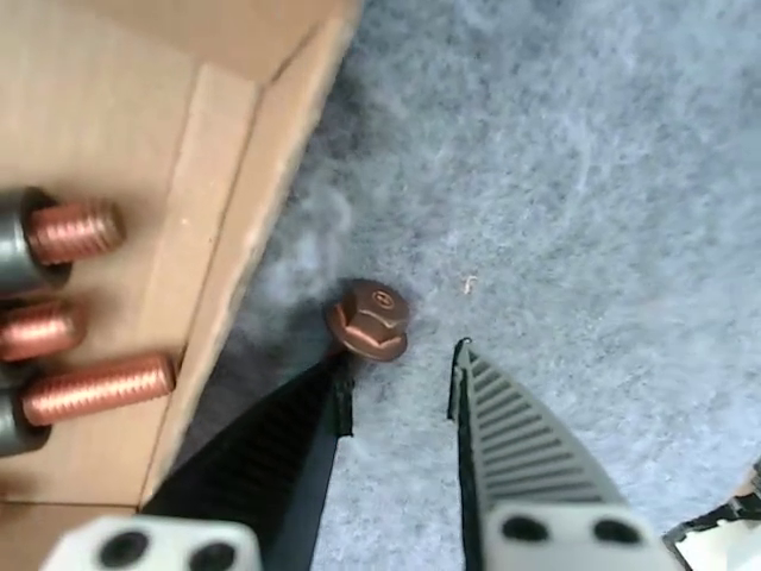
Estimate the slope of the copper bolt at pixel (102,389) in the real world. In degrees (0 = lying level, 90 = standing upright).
5°

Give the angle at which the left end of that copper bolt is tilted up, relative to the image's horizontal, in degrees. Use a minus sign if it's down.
-14

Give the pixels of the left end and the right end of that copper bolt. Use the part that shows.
(22,408) and (174,371)

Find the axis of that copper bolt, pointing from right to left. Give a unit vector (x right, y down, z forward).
(-0.95, 0.22, -0.22)

